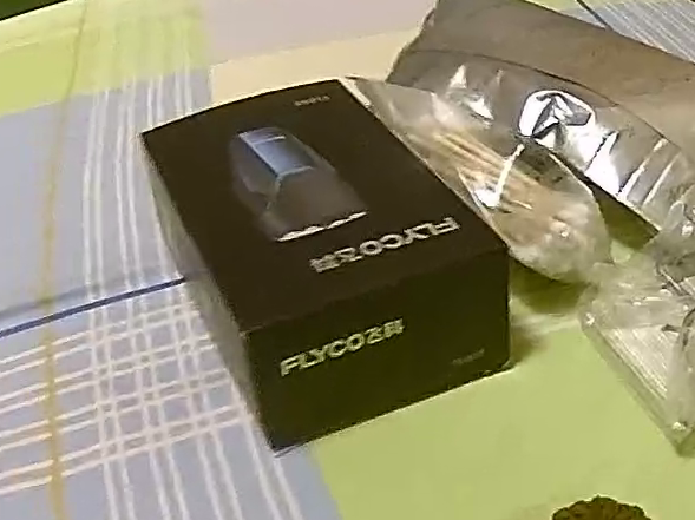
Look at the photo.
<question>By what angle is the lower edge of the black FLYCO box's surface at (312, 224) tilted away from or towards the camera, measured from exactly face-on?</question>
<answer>55 degrees towards the camera.</answer>
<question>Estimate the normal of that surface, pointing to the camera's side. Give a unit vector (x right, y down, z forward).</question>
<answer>x=-0.07, y=-0.79, z=-0.60</answer>
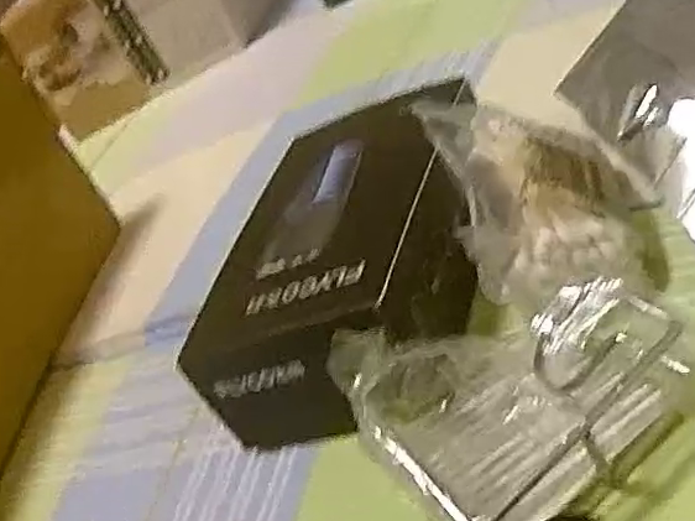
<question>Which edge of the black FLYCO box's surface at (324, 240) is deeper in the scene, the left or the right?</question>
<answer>The left edge.</answer>
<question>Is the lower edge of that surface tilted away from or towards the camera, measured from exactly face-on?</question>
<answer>Towards the camera.</answer>
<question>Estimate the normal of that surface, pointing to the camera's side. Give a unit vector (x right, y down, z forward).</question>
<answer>x=-0.52, y=-0.72, z=-0.47</answer>
